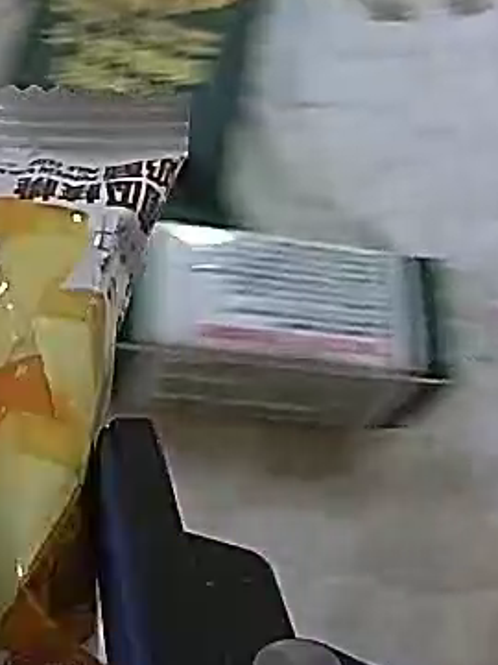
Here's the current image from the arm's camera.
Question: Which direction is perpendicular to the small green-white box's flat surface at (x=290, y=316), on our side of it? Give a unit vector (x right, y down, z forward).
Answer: x=0.30, y=-0.41, z=-0.86

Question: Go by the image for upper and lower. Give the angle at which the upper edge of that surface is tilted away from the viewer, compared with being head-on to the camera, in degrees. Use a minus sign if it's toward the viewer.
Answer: 27

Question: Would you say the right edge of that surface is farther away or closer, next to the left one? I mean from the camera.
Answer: farther away

